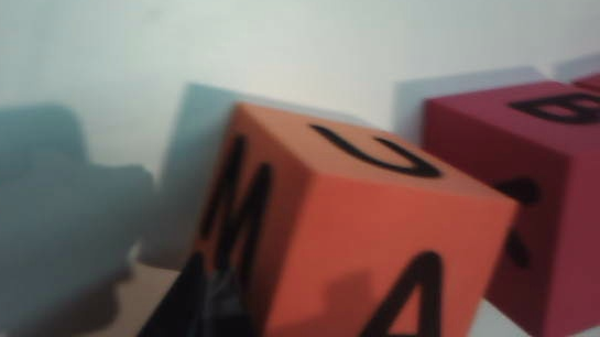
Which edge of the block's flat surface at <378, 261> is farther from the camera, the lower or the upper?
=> The lower edge.
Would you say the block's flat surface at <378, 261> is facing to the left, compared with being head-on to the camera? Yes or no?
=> No.
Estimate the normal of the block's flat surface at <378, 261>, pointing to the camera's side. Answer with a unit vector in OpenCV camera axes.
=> x=0.41, y=0.33, z=-0.85
